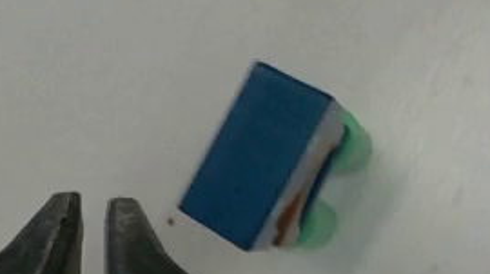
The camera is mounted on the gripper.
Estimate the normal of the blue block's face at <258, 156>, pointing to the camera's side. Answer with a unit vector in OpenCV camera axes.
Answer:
x=-0.24, y=-0.12, z=-0.96
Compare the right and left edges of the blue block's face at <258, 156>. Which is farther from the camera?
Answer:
Left.
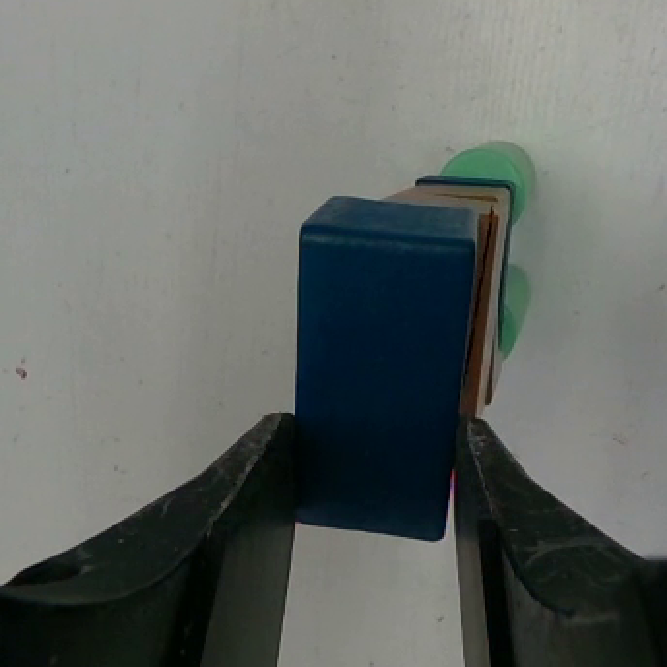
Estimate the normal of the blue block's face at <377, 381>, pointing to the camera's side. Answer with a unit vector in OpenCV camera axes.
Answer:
x=-0.18, y=0.30, z=-0.94
